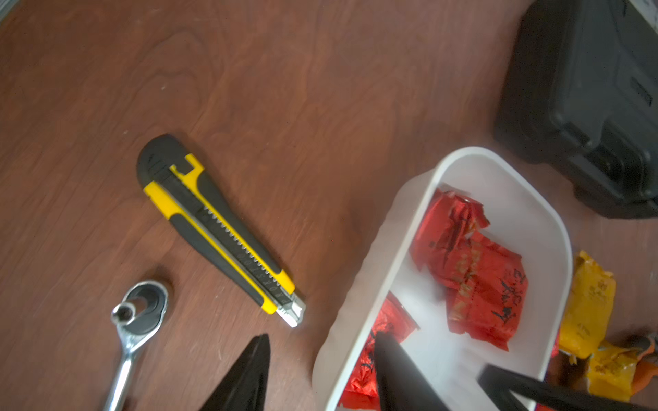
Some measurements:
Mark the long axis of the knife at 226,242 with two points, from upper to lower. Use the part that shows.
137,148 and 300,321
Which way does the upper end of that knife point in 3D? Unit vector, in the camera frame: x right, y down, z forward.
x=-0.63, y=-0.75, z=-0.21
